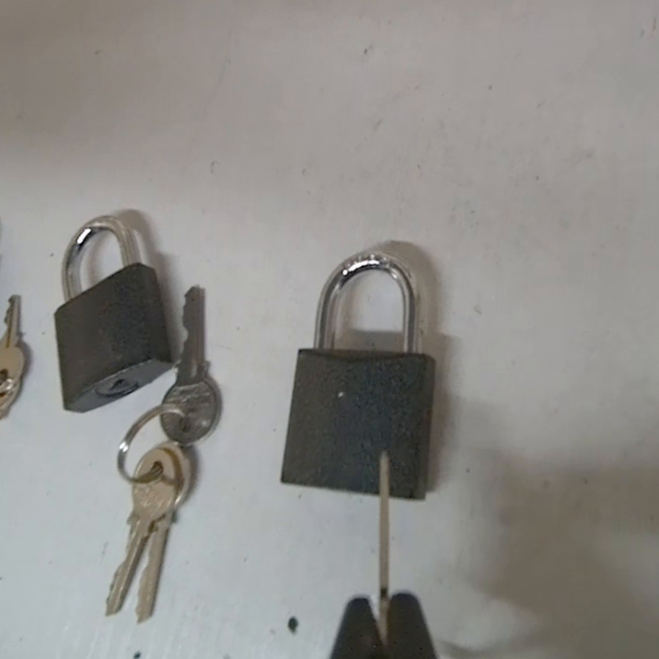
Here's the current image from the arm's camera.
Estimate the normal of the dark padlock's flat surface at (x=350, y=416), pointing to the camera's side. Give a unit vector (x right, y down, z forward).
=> x=-0.42, y=-0.18, z=-0.89
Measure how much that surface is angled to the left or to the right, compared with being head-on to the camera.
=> Left by 23 degrees.
